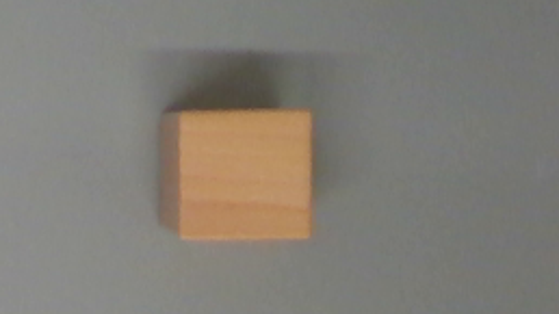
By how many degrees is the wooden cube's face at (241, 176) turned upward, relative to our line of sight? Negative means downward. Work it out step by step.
Normal (right, down, forward): [0.22, 0.04, -0.97]
Result: -3
